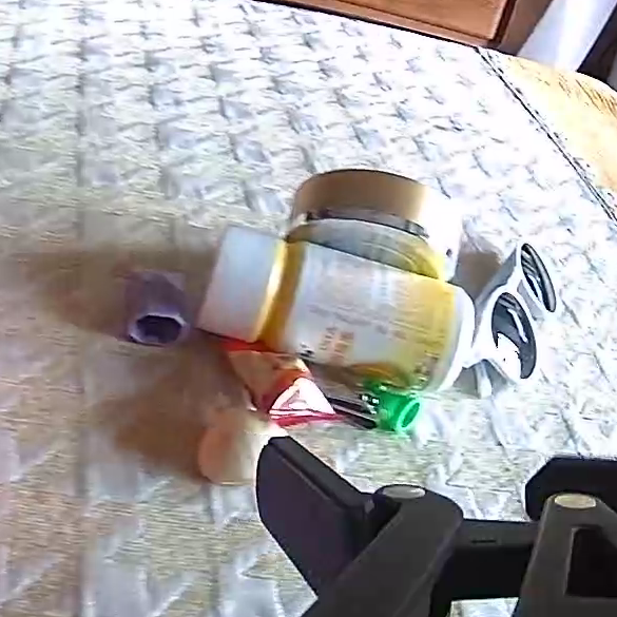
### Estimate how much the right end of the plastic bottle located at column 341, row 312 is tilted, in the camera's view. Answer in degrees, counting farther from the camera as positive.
10

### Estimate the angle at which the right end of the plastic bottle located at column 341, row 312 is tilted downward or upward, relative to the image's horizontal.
18° down

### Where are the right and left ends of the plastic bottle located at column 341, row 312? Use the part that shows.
column 468, row 355 and column 212, row 270

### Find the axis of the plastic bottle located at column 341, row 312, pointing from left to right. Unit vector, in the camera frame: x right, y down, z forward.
[0.94, 0.31, 0.12]

